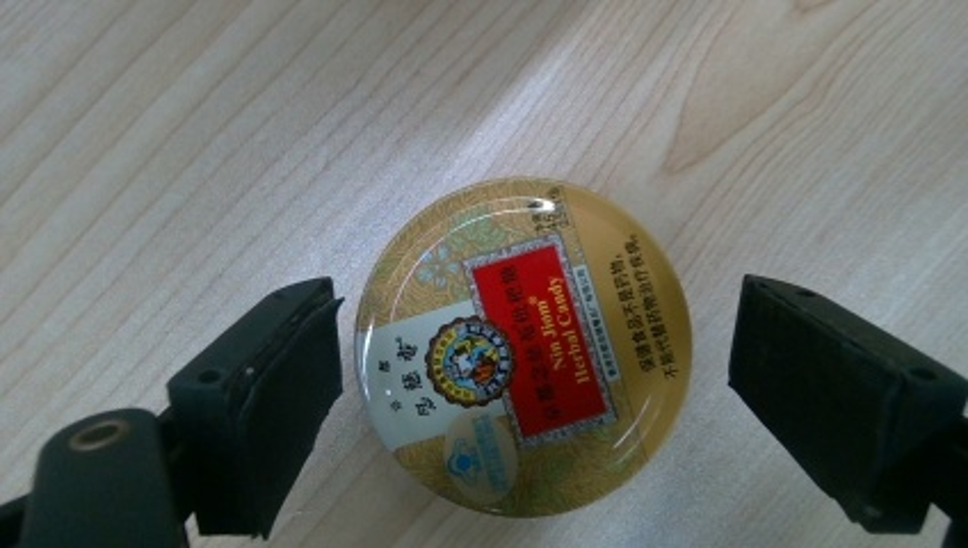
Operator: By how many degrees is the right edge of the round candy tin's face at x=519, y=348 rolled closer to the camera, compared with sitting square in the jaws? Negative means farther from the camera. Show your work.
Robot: Normal (right, down, forward): x=0.02, y=-0.04, z=-1.00
Line between the fingertips: x=1.00, y=0.00, z=0.00
Result: -1
